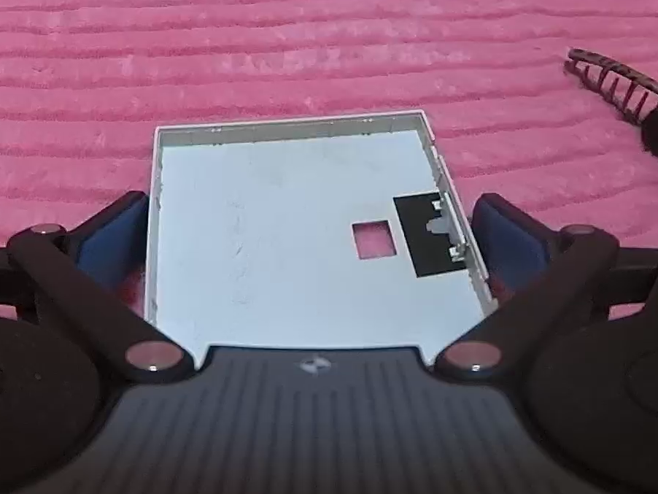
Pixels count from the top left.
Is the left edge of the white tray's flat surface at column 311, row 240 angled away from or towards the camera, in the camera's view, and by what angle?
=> 1° towards the camera
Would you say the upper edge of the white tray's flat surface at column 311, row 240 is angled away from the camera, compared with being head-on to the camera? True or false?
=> True
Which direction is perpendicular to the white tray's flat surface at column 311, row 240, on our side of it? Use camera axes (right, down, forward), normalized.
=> (0.04, -0.47, -0.88)
